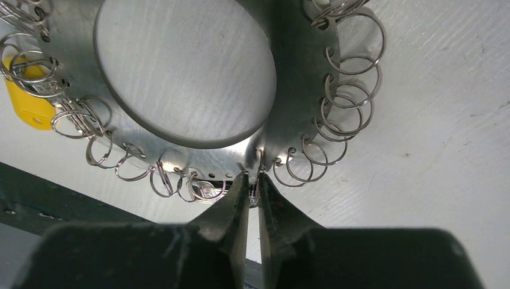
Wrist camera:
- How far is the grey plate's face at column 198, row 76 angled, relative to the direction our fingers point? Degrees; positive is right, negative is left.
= -8
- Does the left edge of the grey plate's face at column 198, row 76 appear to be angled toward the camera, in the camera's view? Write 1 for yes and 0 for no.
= 0
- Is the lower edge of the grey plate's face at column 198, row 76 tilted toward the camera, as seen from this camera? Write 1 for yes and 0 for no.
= 0
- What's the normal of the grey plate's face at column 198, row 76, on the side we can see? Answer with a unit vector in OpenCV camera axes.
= [-0.14, 0.65, -0.75]
